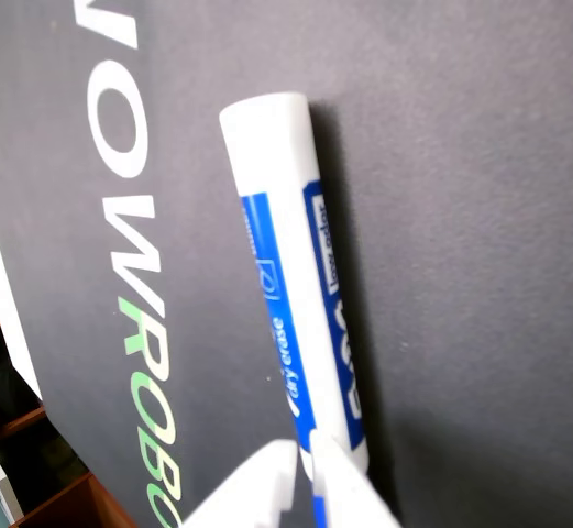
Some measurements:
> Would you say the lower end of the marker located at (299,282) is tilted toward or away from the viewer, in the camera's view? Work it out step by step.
Ends: lower (340,477); upper (259,96)
Axis, upper to lower (right, down, forward): (0.21, 0.96, 0.20)
Result: away
